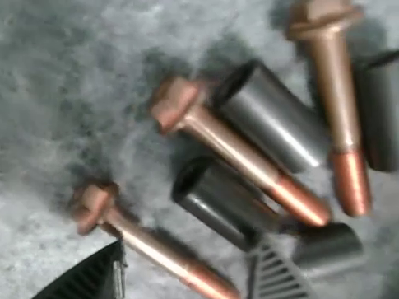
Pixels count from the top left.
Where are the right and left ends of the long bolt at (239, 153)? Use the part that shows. (326, 224) and (159, 87)
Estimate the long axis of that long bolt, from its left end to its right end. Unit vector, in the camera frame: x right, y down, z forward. x=0.72, y=0.57, z=0.40
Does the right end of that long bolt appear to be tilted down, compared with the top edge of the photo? Yep
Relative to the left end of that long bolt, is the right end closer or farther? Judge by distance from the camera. Farther
